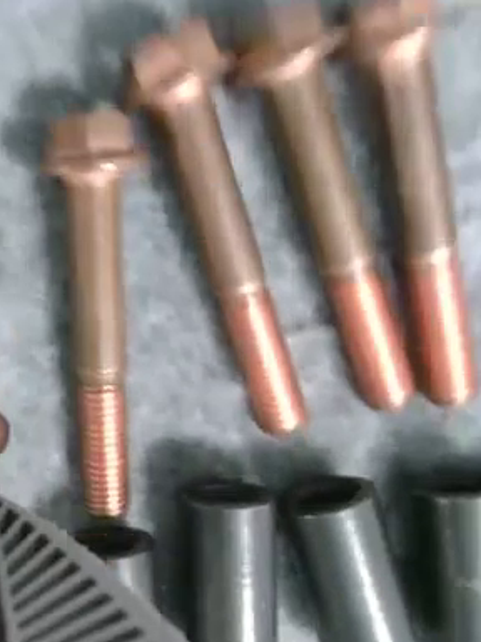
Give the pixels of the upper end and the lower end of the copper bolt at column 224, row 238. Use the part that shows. column 162, row 32 and column 285, row 434
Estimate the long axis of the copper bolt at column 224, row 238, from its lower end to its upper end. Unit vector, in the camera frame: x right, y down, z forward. (-0.28, -0.91, -0.29)
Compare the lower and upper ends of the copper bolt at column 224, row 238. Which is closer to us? Upper.
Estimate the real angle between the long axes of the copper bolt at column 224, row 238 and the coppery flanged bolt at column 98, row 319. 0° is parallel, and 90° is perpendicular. 17°.
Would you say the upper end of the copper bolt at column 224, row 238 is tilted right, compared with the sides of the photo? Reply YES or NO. NO
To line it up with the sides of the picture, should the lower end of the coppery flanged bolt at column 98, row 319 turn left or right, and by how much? Turn it left by 2°.
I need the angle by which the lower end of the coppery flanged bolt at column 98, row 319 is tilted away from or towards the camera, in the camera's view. Away by 12°.
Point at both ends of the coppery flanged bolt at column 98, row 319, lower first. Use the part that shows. column 105, row 516 and column 90, row 110
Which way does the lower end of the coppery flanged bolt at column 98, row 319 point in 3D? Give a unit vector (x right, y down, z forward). (0.00, 0.98, 0.21)
